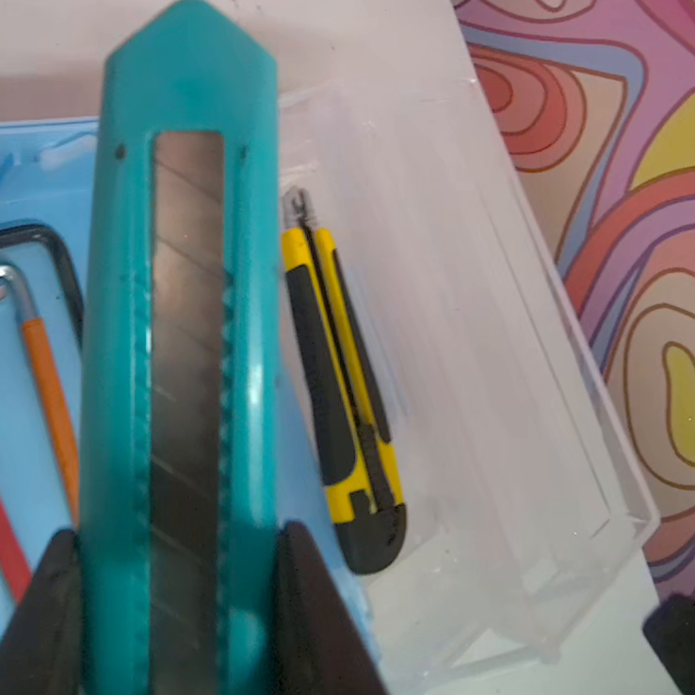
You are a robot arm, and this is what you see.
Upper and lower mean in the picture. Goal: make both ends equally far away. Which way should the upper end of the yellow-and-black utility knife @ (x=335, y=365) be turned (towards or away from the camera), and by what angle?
Turn it 6 degrees towards the camera
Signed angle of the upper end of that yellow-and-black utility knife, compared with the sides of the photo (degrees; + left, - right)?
13
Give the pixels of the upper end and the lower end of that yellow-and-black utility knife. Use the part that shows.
(x=292, y=187) and (x=384, y=571)
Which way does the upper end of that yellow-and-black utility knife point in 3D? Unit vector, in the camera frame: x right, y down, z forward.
x=-0.23, y=-0.97, z=0.12
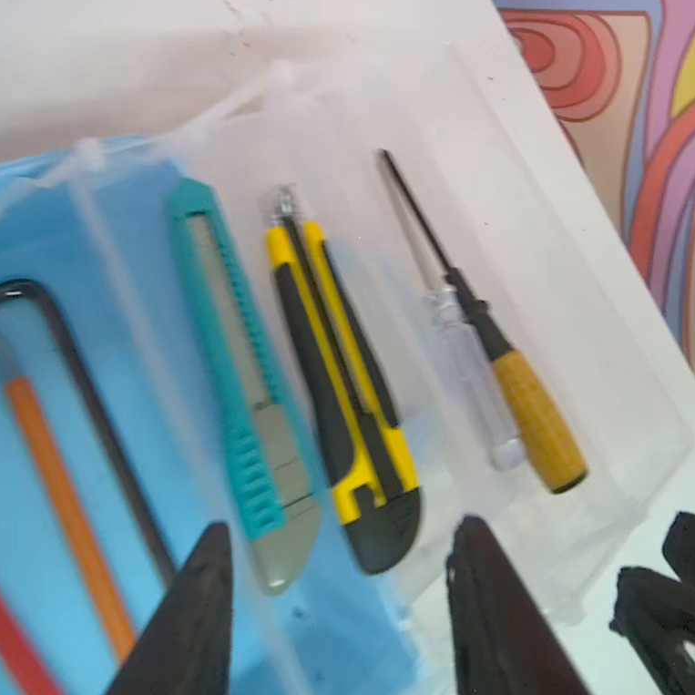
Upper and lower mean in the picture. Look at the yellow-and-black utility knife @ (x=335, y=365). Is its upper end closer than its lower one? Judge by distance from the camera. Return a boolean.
False
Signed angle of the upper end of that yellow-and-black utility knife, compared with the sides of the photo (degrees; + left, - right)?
19
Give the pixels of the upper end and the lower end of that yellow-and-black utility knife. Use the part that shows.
(x=276, y=190) and (x=402, y=564)
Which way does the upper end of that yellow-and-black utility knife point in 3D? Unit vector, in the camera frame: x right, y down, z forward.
x=-0.35, y=-0.92, z=0.18
